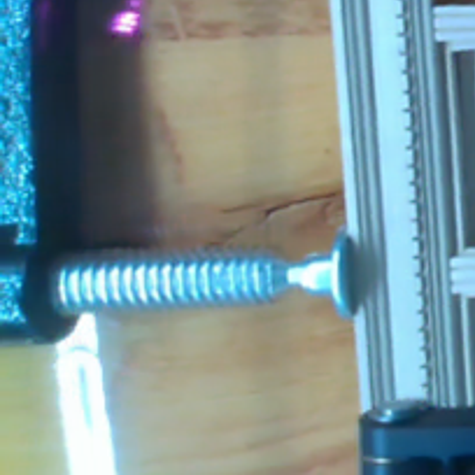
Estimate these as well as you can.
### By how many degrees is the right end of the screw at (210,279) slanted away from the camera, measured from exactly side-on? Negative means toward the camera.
-22

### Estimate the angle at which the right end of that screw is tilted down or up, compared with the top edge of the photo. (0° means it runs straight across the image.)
2 deg up

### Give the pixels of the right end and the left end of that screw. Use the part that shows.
(354,274) and (51,284)

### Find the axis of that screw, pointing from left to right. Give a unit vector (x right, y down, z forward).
x=0.94, y=0.01, z=-0.35

